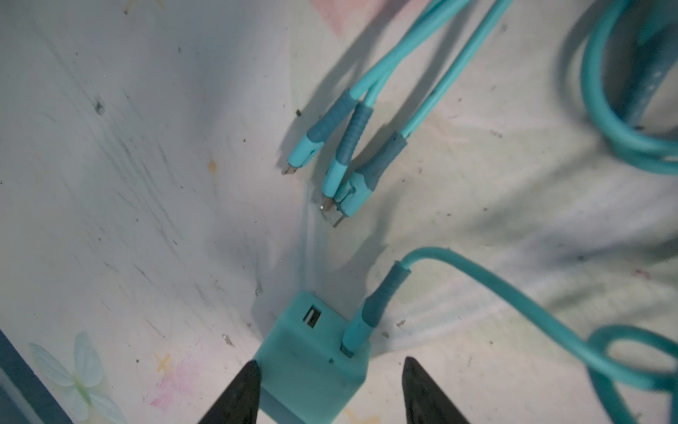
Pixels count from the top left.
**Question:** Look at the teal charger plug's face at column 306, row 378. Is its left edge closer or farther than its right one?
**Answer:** farther

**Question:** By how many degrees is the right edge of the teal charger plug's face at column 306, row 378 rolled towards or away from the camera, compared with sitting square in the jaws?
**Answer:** towards by 11°

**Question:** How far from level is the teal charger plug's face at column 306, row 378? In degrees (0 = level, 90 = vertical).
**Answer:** 12°

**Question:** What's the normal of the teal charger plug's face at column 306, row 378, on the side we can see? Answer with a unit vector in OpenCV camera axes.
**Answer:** [-0.14, 0.02, -0.99]

